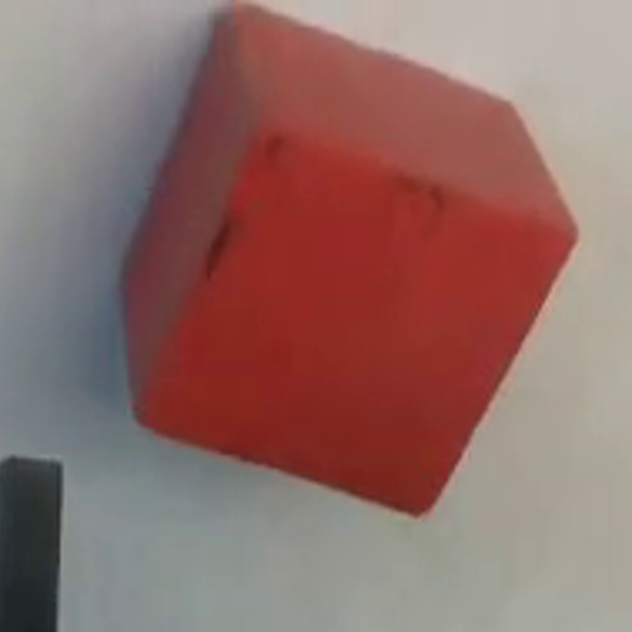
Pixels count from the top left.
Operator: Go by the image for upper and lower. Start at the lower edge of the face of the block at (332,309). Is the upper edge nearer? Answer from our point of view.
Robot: Yes
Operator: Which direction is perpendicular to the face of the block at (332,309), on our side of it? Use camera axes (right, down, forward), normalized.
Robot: x=0.07, y=0.45, z=-0.89
